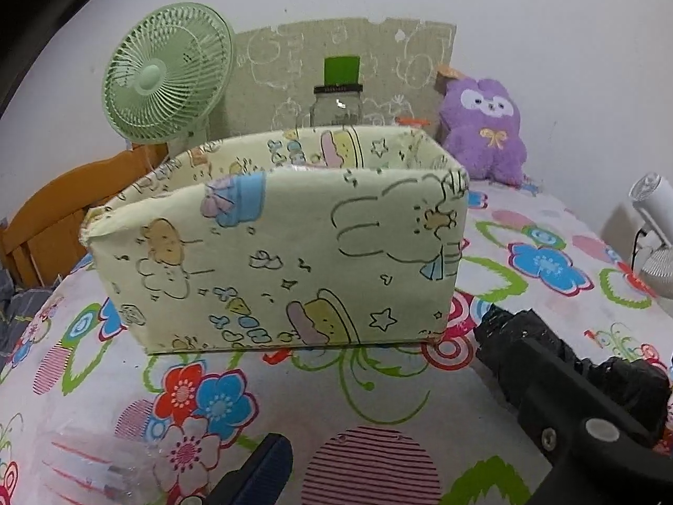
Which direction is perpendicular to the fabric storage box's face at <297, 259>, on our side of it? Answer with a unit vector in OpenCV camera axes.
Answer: (-0.05, 0.50, -0.87)
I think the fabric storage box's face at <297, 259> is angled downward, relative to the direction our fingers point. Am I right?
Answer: Yes.
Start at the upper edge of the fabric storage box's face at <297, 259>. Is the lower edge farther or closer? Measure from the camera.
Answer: Farther.
